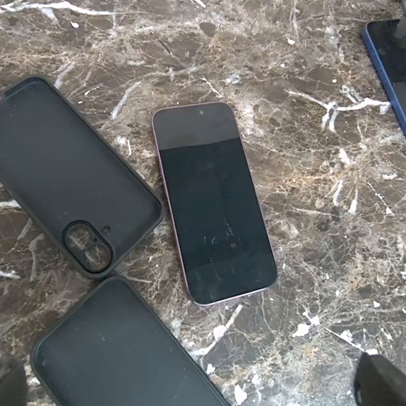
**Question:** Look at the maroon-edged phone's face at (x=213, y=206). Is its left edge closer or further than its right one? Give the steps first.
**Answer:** Normal (right, down, forward): [0.21, -0.28, -0.94]
Result: closer

